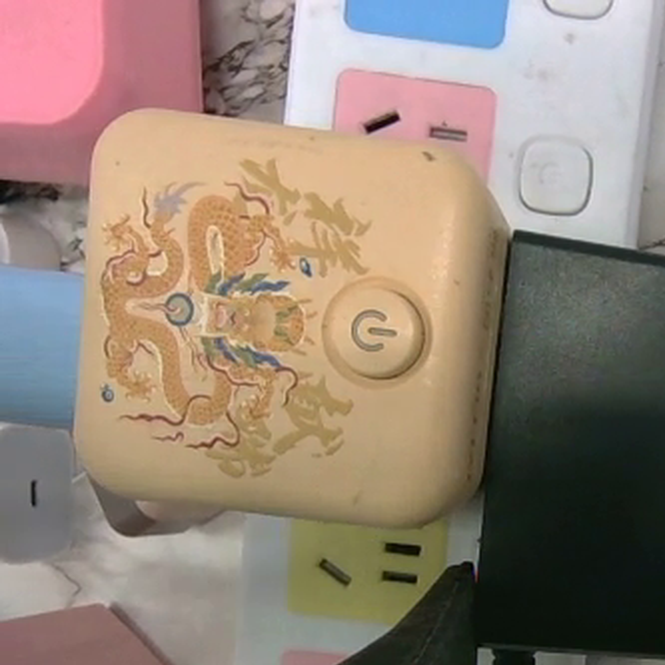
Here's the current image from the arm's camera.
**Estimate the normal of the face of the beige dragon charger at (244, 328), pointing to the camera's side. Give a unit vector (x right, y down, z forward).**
x=-0.33, y=-0.10, z=-0.94

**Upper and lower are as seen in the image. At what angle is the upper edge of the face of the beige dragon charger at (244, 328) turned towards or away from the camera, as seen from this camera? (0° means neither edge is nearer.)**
6 deg away

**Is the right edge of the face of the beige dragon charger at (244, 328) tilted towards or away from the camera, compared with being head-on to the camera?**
towards

